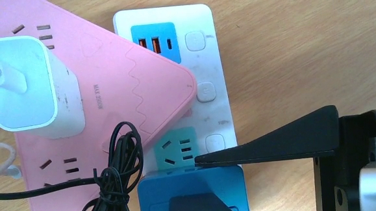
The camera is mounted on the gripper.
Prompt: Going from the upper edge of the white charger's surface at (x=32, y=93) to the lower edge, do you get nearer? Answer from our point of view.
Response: Yes.

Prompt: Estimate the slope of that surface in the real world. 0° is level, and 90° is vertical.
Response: 1°.

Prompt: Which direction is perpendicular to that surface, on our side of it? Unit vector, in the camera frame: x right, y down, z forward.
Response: (0.14, -0.19, -0.97)

